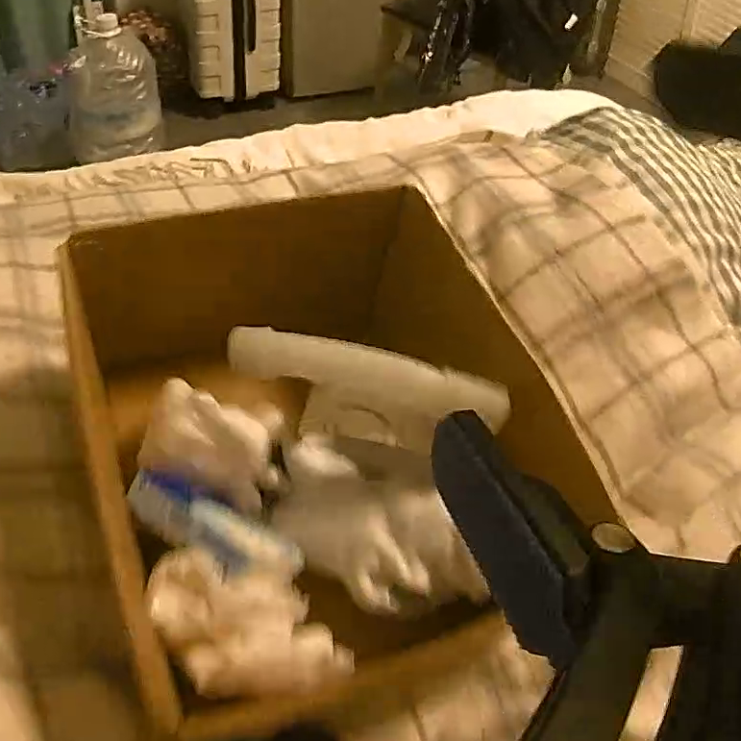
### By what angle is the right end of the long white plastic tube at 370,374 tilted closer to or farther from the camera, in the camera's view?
2° closer to the camera

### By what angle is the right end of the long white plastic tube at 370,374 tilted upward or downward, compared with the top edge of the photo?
14° downward

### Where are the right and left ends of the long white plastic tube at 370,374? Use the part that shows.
511,406 and 228,337

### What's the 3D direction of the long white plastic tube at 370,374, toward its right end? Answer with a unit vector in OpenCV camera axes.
[0.97, 0.24, -0.04]

